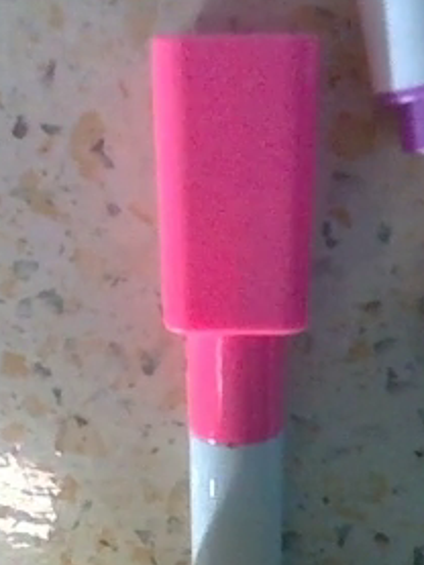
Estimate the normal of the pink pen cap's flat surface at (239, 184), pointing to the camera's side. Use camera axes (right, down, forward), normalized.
[-0.02, 0.22, -0.98]
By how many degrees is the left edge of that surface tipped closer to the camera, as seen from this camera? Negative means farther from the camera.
0
